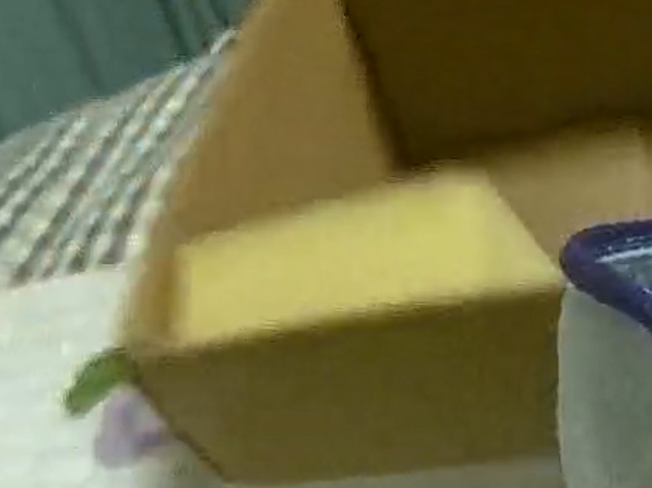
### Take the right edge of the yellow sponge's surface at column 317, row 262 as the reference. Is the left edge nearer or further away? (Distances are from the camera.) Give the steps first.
Normal (right, down, forward): [-0.46, -0.47, -0.75]
Result: further away

